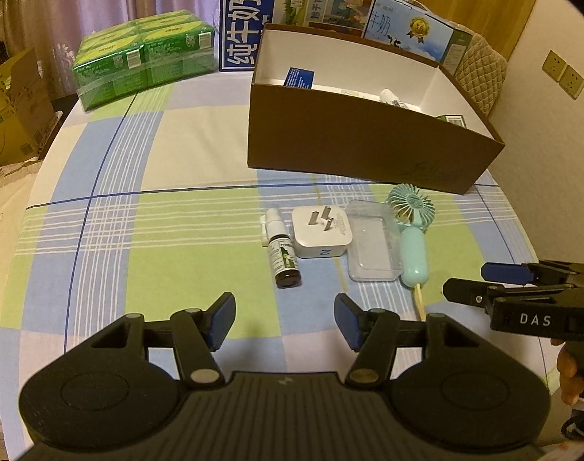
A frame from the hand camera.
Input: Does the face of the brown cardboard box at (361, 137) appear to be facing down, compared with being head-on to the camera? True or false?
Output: True.
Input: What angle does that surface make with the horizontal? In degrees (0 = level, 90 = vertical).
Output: 89°.
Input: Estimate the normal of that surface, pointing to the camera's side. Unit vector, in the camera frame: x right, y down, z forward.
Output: (0.01, 0.86, -0.50)
